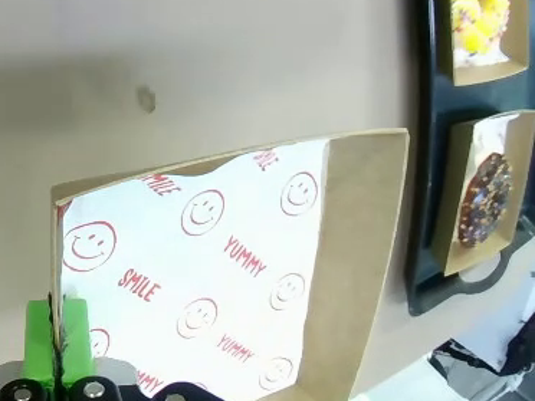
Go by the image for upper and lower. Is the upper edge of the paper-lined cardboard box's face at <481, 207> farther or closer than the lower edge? Closer.
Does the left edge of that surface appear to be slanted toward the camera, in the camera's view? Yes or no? Yes.
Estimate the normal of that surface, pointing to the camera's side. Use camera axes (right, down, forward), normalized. (0.46, 0.39, -0.80)
